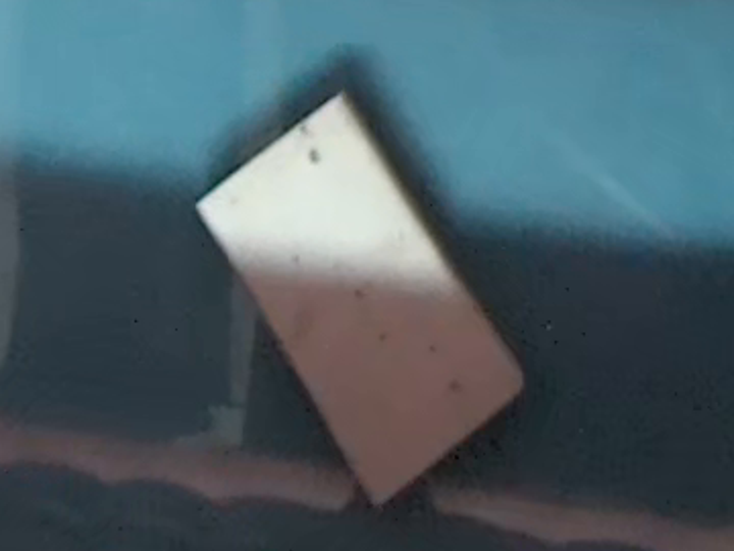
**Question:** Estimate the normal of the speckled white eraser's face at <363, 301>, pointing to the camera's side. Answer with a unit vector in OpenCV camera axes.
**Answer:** (-0.09, 0.13, -0.99)

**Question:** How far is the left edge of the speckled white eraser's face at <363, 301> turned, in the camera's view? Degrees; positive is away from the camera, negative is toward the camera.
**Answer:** 5

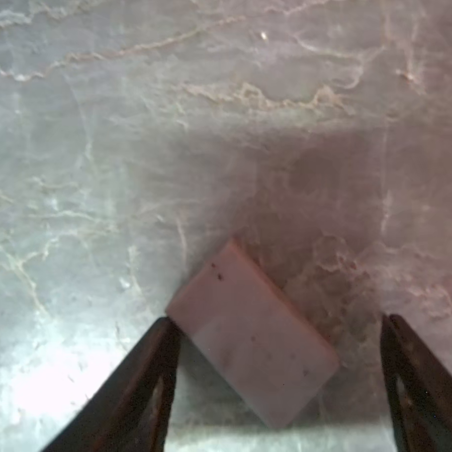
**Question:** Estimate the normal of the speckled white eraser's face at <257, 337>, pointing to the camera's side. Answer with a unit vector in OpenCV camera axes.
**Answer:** (-0.14, 0.19, -0.97)

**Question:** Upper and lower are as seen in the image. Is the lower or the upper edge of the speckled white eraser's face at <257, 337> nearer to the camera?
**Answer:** The upper edge.

